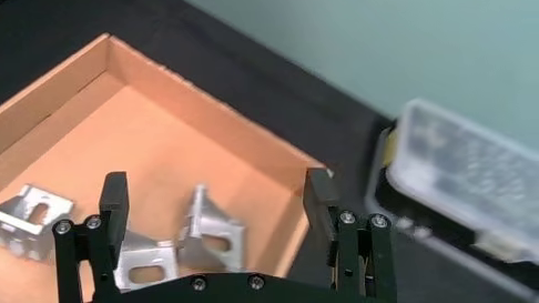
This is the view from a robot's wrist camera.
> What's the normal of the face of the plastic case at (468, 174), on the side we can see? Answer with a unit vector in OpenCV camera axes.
[0.30, -0.53, -0.79]
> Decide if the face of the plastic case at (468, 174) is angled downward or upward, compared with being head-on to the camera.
Upward
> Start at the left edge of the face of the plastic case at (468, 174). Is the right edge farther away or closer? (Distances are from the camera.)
Farther away
